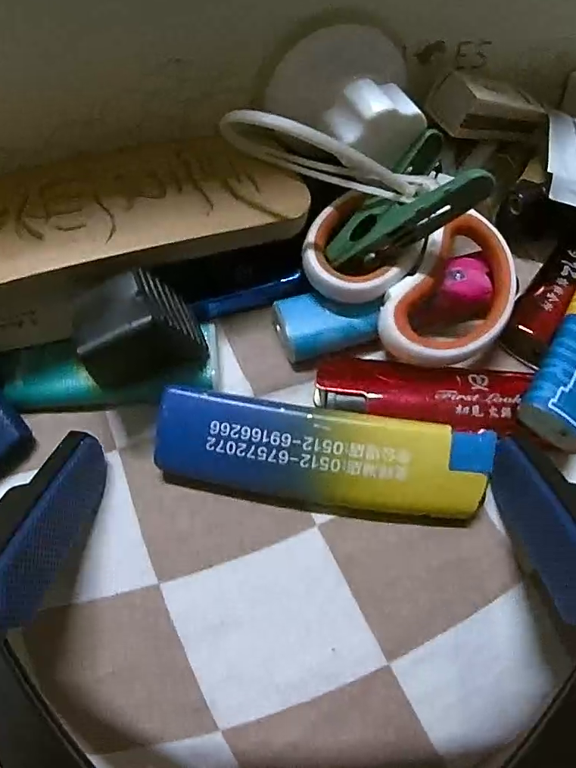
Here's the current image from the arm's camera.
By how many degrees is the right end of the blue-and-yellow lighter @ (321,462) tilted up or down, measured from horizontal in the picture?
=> 9 degrees down
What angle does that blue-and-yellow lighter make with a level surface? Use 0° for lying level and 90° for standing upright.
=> 0 degrees
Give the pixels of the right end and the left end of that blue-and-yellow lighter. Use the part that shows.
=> (491,482) and (154,427)
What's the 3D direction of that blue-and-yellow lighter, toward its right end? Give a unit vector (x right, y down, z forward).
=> x=0.98, y=0.17, z=-0.08
